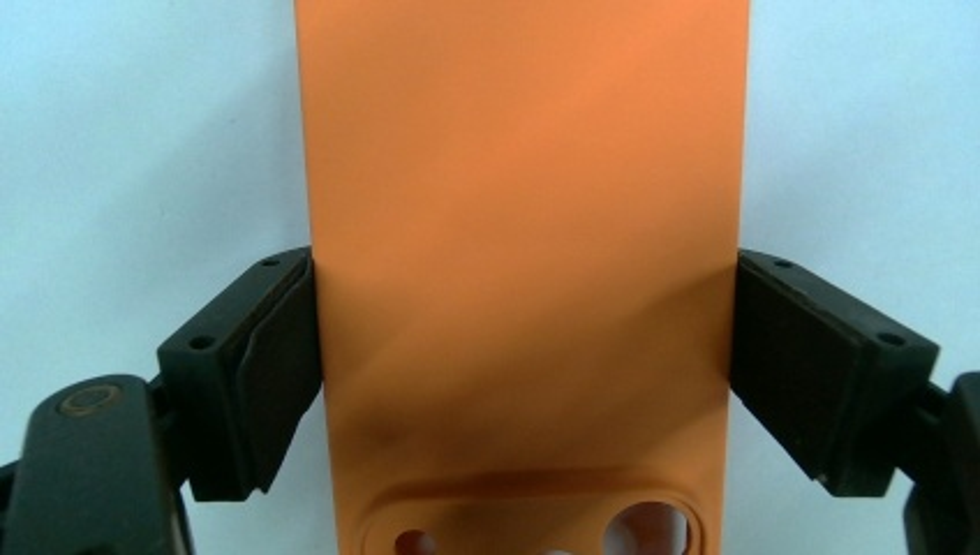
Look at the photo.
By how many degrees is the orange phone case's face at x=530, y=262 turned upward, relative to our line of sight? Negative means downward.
-7
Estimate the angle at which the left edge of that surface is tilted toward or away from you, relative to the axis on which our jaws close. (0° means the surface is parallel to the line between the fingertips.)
0°.
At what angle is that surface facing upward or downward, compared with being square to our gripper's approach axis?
9° up.
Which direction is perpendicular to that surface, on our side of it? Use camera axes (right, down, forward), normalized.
(0.00, 0.16, -0.99)
